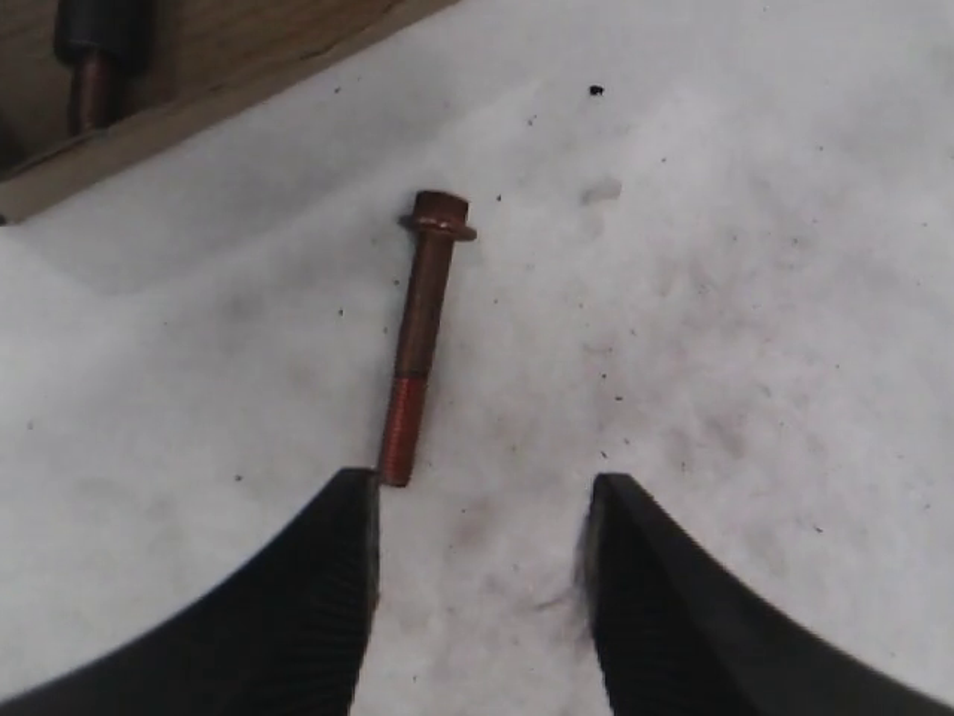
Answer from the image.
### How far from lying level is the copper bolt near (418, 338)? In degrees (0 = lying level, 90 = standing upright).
0°.

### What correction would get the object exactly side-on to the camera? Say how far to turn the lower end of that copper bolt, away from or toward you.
Turn it 5° away from me.

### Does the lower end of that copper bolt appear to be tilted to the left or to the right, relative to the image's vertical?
Left.

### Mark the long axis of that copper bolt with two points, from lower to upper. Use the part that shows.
(391, 485) and (446, 193)

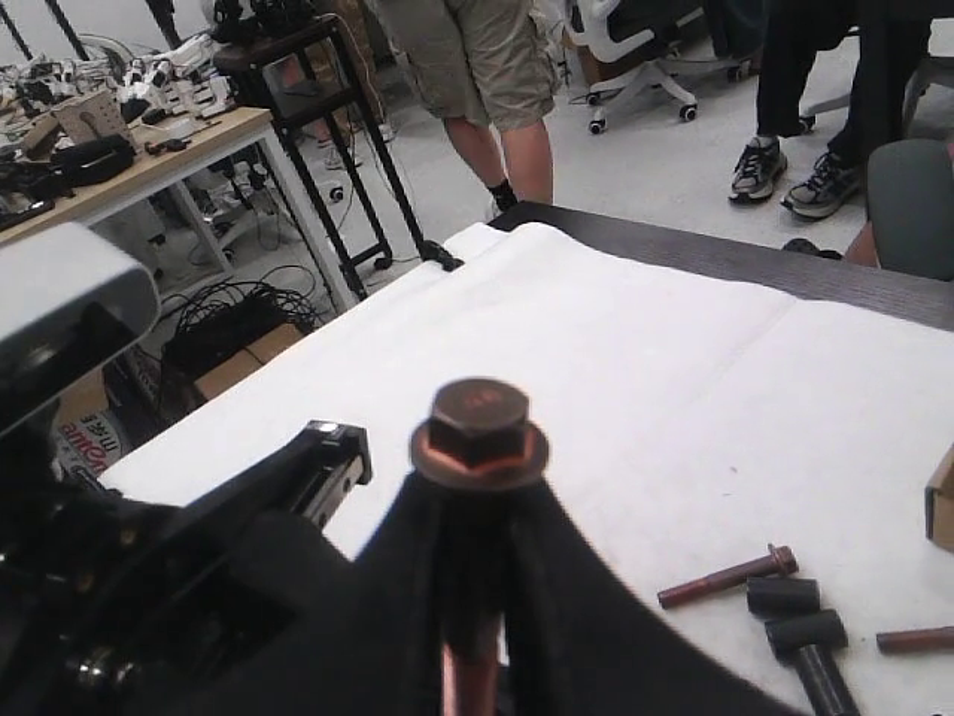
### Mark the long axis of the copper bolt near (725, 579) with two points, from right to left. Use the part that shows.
(793, 556) and (660, 602)

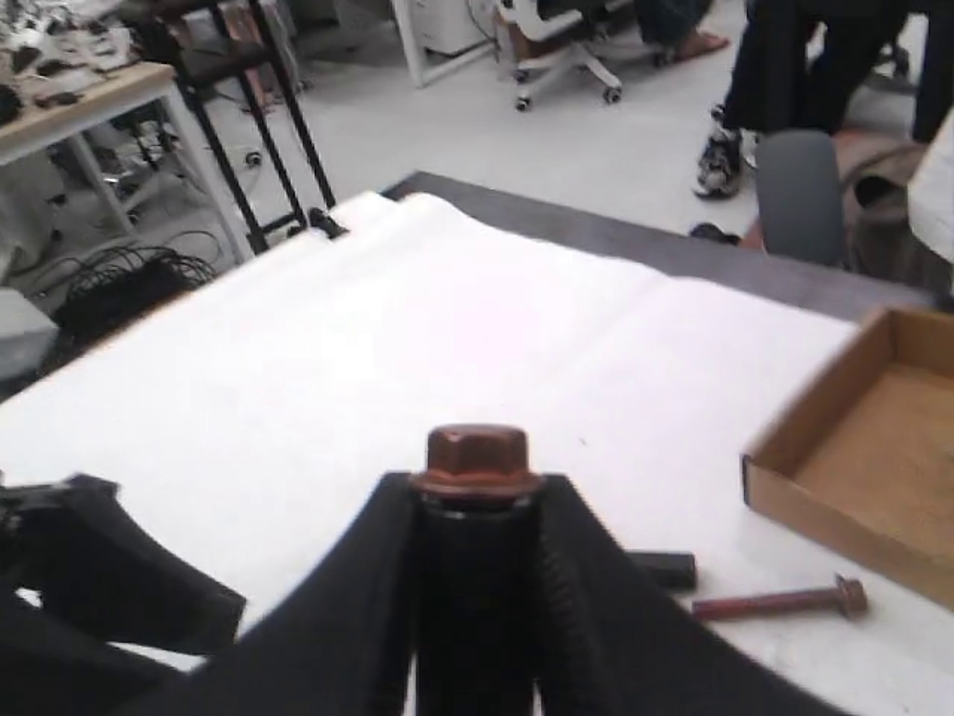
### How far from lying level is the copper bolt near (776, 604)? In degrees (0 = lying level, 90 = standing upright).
4°.

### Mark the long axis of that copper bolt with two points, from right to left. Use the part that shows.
(866, 595) and (692, 612)

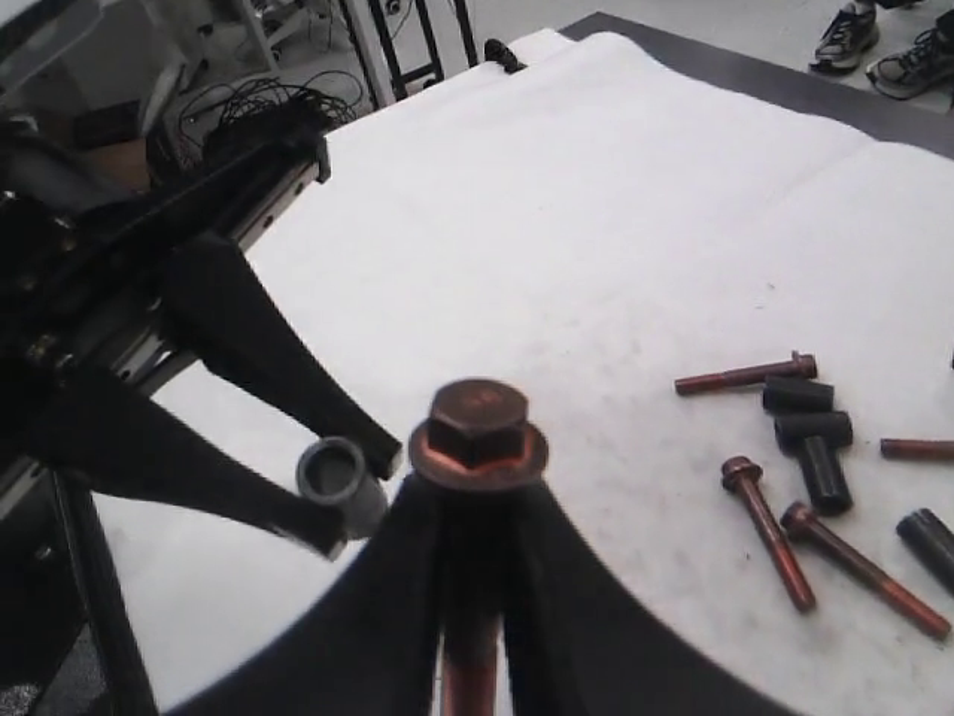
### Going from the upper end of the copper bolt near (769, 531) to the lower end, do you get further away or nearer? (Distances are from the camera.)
Nearer.

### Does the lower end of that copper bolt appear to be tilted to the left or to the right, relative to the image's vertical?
Right.

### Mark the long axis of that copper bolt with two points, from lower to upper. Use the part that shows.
(811, 610) and (730, 459)

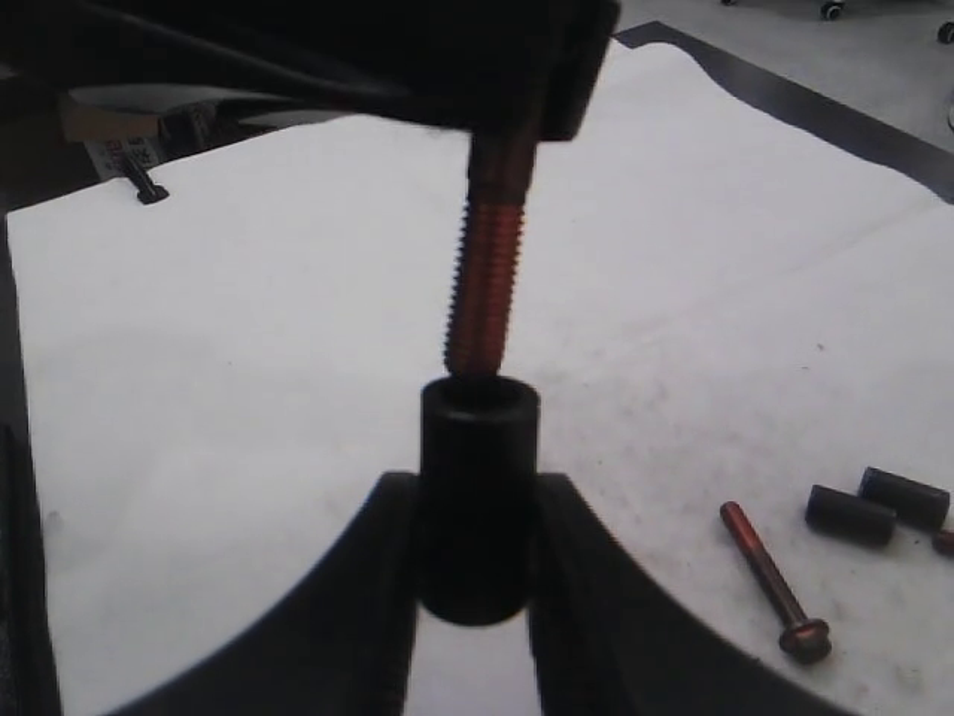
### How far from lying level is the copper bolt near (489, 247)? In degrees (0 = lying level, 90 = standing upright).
62°.

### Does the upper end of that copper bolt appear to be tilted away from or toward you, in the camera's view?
Toward.

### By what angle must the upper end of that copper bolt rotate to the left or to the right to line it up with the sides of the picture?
Turn it 7° left.

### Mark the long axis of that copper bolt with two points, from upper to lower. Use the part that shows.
(505, 111) and (474, 378)

